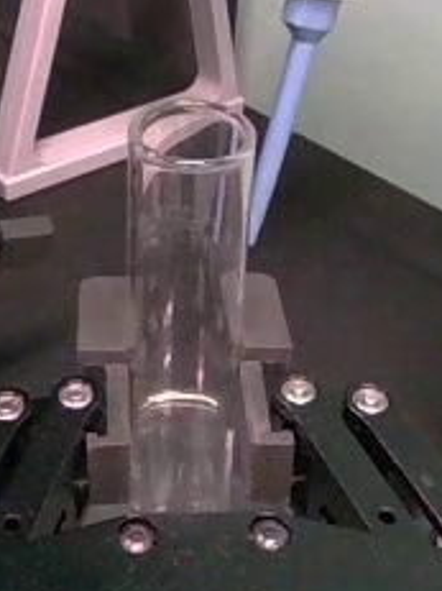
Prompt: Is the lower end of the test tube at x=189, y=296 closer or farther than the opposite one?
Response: Farther.

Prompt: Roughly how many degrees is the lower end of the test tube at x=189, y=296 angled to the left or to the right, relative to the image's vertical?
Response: 0°.

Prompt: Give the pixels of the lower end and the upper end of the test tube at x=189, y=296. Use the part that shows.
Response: x=190, y=512 and x=187, y=101

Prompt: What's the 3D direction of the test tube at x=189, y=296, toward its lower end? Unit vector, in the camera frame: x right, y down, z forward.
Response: [-0.01, 0.88, 0.48]

